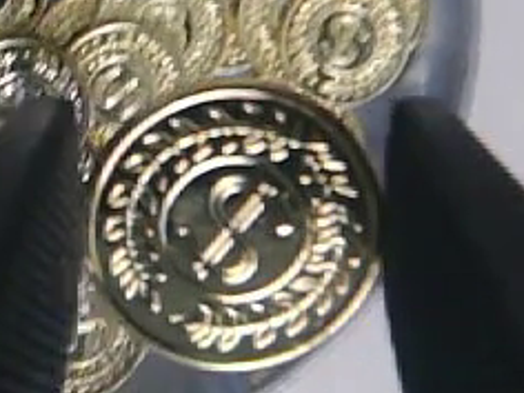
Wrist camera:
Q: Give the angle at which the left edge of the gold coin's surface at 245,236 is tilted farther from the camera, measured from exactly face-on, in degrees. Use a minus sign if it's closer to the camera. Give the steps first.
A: Normal (right, down, forward): x=0.01, y=0.26, z=-0.97
Result: 1
